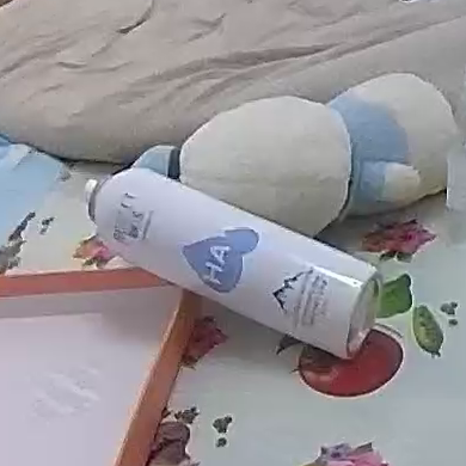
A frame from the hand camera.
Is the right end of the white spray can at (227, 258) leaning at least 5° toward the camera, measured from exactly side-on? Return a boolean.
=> True
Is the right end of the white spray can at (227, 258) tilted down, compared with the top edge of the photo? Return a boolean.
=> True
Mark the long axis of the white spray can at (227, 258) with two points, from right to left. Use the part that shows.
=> (373, 324) and (87, 188)
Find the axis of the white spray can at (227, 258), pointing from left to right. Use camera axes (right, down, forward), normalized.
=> [0.83, 0.36, -0.42]
